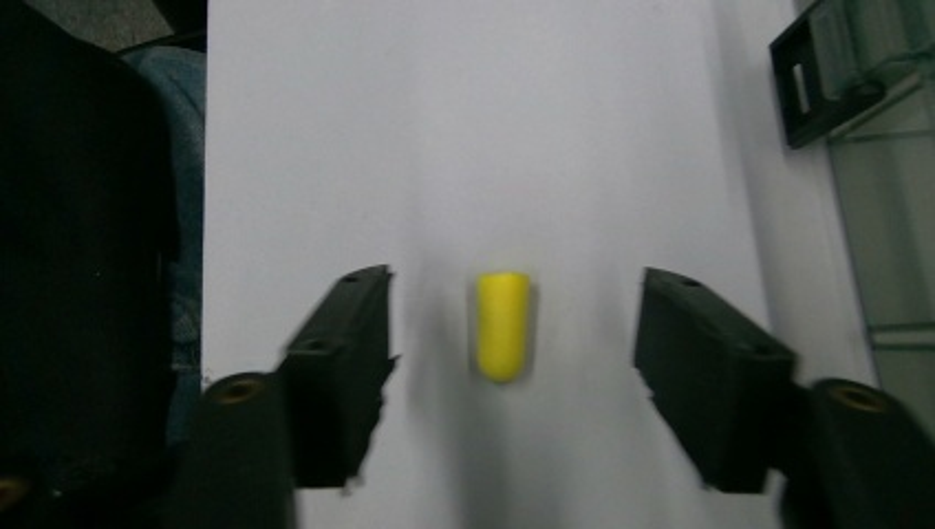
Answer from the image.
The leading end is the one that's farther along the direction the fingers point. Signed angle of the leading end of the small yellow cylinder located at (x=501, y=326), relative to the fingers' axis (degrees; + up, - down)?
73
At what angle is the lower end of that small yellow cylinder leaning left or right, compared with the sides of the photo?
0 degrees
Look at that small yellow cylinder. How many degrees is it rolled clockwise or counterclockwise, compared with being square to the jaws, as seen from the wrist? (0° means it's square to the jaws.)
0 degrees
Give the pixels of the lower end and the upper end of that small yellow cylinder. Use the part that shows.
(x=500, y=382) and (x=501, y=271)
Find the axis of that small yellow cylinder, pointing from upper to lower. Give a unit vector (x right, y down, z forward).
(0.00, 1.00, 0.02)
